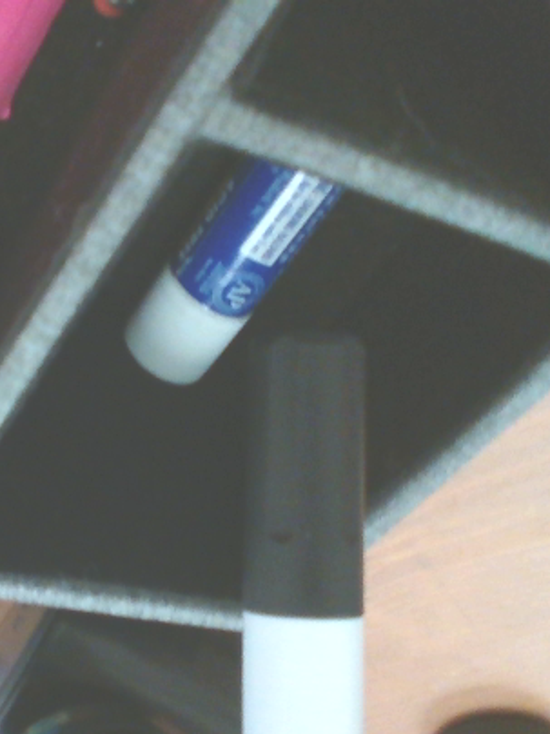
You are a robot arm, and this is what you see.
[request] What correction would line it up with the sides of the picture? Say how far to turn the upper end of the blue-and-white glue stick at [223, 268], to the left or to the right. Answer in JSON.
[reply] {"turn": "left", "degrees": 36}
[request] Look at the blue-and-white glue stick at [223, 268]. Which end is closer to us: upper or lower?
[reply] the upper end
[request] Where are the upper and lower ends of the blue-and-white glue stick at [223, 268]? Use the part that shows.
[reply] [303, 160] and [148, 371]
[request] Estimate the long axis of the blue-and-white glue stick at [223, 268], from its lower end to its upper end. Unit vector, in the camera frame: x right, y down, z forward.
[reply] (0.57, -0.70, -0.43)
